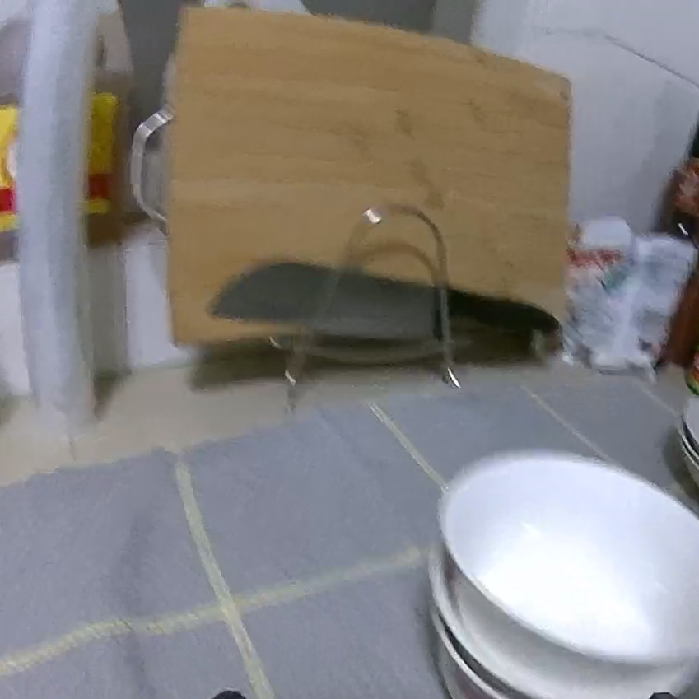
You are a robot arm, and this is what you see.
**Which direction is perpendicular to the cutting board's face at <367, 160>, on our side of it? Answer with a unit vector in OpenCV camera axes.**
(0.44, 0.07, -0.90)

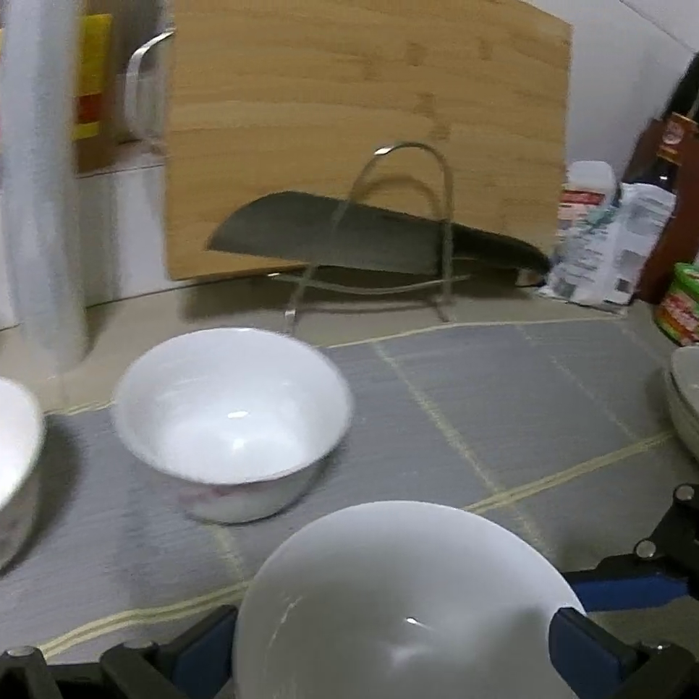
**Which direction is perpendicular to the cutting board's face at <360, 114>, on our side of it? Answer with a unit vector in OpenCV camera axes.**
(0.51, 0.24, -0.83)

